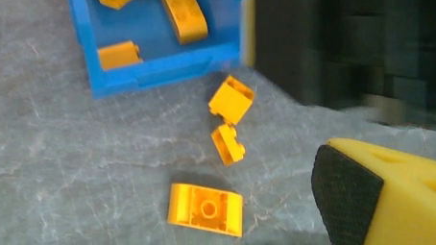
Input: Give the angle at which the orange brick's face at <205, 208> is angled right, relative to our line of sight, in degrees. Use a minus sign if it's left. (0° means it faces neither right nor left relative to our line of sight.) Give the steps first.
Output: Normal (right, down, forward): [0.22, -0.20, -0.95]
Result: 11
